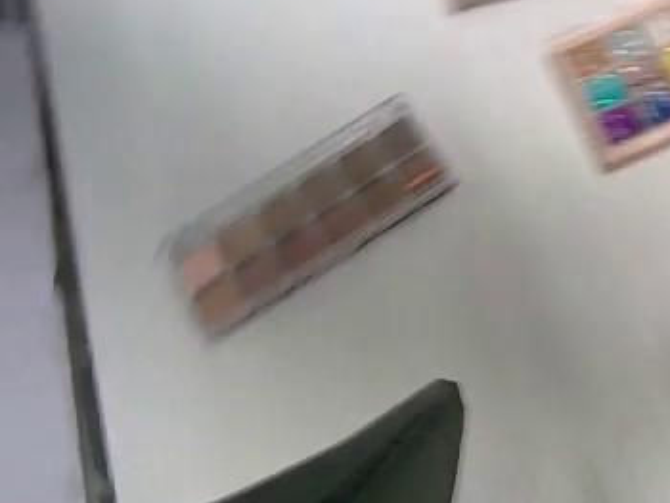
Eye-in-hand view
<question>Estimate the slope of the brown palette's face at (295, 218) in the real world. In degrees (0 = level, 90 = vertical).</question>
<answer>1 deg</answer>
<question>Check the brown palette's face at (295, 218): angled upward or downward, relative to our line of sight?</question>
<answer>Up</answer>
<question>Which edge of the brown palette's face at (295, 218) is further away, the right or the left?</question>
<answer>Left</answer>
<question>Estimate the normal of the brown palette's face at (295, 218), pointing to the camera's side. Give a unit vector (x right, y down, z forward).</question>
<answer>(-0.44, -0.39, -0.81)</answer>
